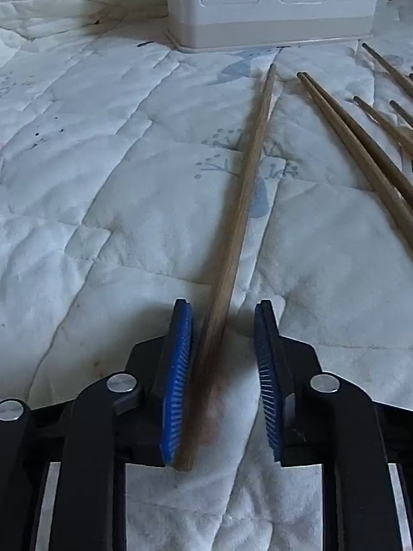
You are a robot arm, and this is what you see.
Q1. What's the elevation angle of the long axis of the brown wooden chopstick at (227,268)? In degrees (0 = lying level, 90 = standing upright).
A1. 0°

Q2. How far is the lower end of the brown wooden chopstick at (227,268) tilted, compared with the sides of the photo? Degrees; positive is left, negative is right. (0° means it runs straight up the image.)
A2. 13

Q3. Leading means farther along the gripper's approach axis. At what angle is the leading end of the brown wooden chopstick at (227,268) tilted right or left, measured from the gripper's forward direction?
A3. right by 14°

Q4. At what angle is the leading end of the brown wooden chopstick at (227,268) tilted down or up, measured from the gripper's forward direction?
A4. up by 35°

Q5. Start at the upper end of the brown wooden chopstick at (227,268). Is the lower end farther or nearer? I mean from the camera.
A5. nearer

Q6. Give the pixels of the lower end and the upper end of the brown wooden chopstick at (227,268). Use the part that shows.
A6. (179,469) and (273,63)

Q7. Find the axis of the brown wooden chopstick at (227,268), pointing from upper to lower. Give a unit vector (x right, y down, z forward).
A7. (-0.22, 0.84, -0.49)

